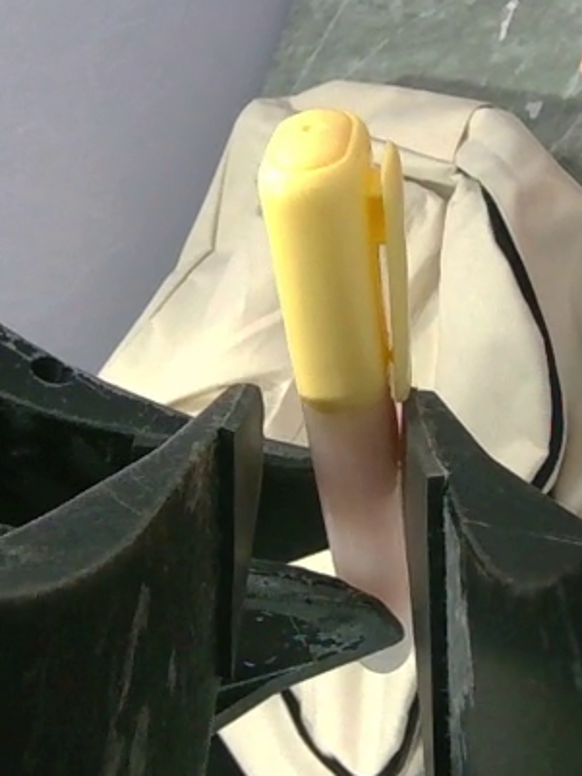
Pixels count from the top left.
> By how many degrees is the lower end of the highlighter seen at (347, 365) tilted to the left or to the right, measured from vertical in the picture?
To the right by 7 degrees
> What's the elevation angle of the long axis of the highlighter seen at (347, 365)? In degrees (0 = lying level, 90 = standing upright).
39 degrees
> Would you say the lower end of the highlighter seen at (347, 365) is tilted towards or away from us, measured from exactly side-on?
Away from us
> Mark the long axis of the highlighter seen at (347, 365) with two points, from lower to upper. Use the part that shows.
(379, 631) and (316, 109)
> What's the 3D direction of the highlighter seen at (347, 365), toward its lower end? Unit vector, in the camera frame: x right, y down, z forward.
(0.14, 0.77, 0.63)
